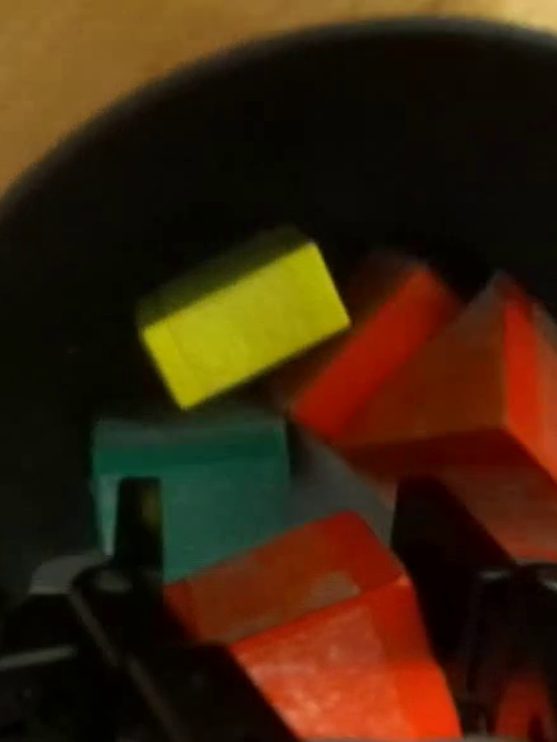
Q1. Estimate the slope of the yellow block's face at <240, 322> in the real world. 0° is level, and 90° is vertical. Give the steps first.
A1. Normal (right, down, forward): x=0.19, y=0.27, z=-0.94
Up: x=0.18, y=0.29, z=-0.94
Result: 1 deg

